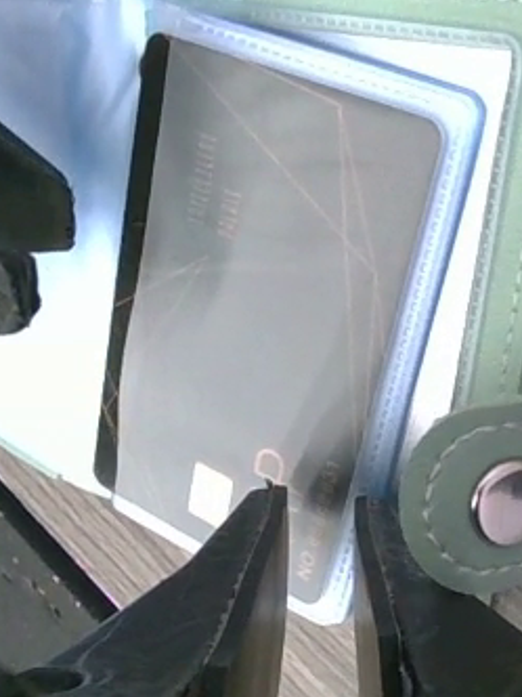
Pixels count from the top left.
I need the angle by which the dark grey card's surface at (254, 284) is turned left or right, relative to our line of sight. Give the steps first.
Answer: Normal (right, down, forward): [-0.62, 0.14, -0.77]
Result: 39° left
